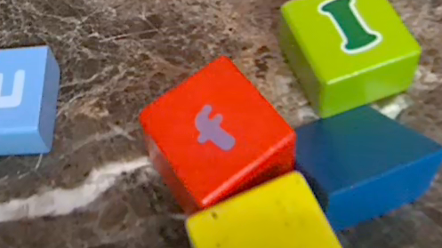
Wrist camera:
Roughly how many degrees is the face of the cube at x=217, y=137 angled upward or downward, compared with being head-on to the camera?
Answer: 27° upward.
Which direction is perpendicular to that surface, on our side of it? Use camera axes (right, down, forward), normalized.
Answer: [-0.07, -0.47, -0.88]
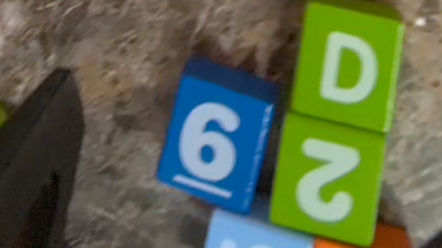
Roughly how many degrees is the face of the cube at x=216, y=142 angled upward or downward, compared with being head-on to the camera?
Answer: 25° downward.
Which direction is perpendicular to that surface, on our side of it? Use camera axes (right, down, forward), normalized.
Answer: [-0.17, 0.39, -0.90]
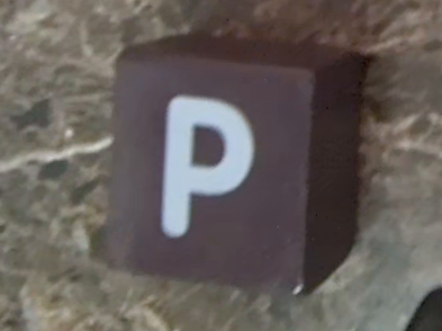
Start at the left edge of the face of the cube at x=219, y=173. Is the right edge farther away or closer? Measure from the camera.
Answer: Closer.
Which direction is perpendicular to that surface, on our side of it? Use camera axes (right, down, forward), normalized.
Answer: [-0.55, 0.26, -0.79]
